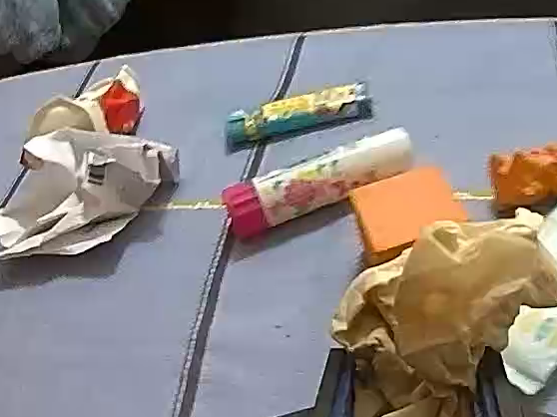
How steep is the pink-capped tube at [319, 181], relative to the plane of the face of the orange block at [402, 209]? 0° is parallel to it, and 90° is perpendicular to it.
1°
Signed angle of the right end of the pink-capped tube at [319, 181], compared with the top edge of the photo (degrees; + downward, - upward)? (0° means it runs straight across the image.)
-23
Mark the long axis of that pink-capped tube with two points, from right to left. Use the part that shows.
[411, 142] and [228, 221]
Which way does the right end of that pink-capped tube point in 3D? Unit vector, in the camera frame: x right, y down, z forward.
(0.92, -0.40, 0.03)
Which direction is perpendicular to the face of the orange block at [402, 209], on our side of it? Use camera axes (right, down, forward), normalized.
(-0.25, -0.70, -0.67)
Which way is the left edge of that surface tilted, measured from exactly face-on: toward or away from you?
away
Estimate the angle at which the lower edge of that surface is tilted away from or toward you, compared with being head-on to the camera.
44° toward
